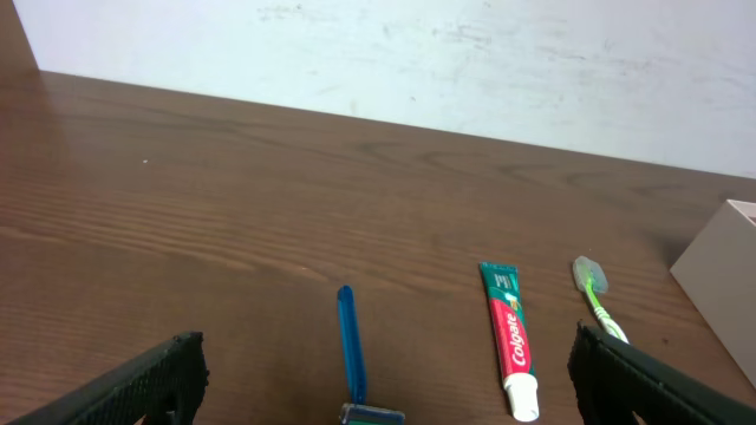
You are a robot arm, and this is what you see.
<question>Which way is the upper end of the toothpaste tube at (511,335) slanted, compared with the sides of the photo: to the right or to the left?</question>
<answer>Left</answer>
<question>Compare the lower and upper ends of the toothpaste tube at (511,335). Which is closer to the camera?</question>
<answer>The lower end</answer>
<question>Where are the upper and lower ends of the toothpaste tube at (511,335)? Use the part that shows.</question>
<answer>(497,260) and (526,421)</answer>
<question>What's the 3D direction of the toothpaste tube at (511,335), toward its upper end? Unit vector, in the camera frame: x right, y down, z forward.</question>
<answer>(0.12, -0.59, 0.80)</answer>
